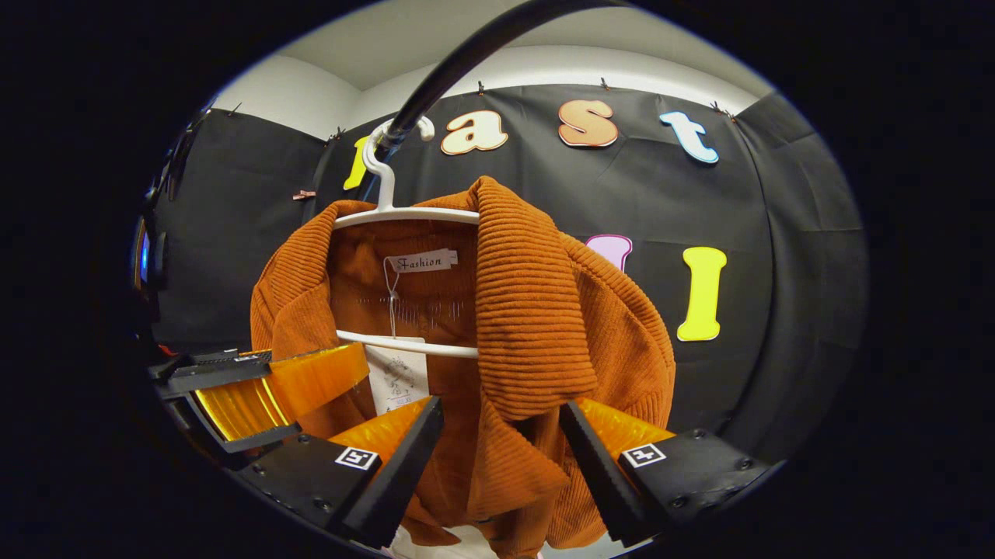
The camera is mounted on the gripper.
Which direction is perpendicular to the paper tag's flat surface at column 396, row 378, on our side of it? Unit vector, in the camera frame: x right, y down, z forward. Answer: x=0.16, y=-0.05, z=-0.99
